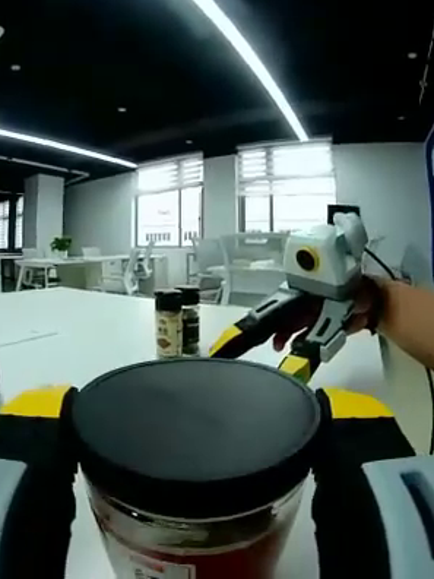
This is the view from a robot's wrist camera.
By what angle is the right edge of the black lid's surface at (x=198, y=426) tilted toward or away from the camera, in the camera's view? toward the camera by 1 deg
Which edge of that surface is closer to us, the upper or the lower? the lower edge
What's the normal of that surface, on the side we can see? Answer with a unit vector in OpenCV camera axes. [-0.01, -0.97, -0.24]
